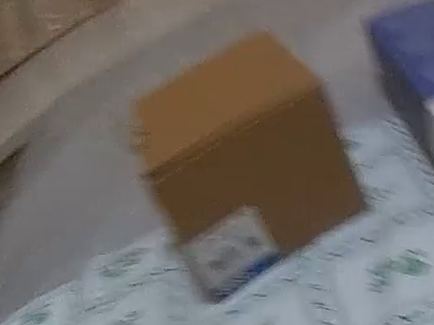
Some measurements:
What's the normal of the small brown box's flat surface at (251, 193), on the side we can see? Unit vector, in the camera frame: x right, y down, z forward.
x=0.11, y=0.29, z=-0.95
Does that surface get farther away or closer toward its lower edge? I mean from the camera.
farther away
